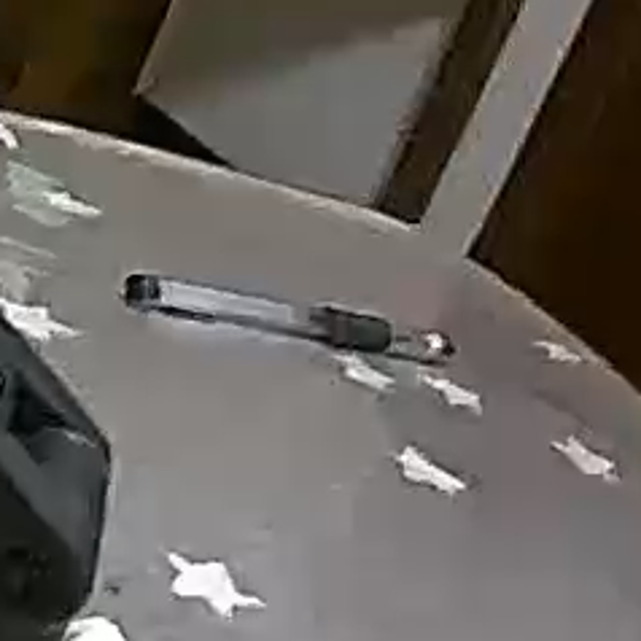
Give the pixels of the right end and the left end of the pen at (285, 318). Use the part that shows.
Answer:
(448, 352) and (121, 286)
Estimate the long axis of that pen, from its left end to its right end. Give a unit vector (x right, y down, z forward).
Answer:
x=0.67, y=0.13, z=0.73
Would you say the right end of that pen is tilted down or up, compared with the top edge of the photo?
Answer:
down
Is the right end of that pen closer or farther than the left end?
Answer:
farther
